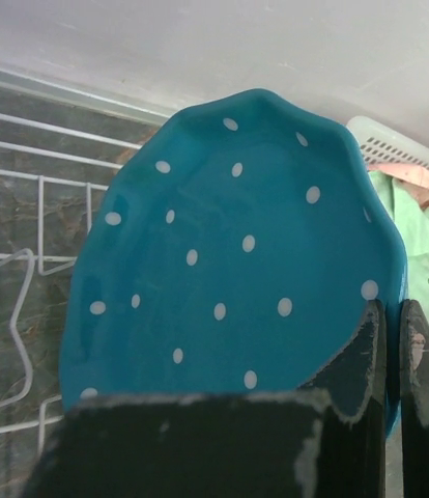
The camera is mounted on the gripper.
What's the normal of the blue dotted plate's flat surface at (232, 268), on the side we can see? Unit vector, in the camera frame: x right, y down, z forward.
[-0.73, -0.16, -0.67]
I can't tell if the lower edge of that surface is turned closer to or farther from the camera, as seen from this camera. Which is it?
Closer to the camera.
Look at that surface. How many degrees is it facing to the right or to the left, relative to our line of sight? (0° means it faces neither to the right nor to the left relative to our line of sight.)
To the left by 45°.
